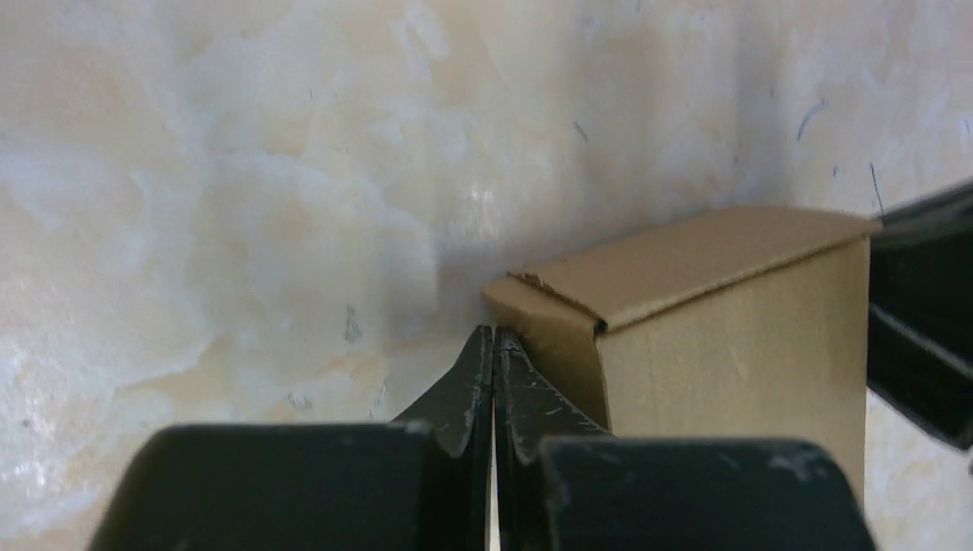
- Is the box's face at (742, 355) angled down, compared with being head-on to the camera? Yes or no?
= Yes
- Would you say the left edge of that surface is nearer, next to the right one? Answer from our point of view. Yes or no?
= Yes
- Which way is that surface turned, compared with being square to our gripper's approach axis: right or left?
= Right
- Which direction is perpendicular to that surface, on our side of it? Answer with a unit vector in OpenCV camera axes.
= (0.35, 0.14, -0.92)
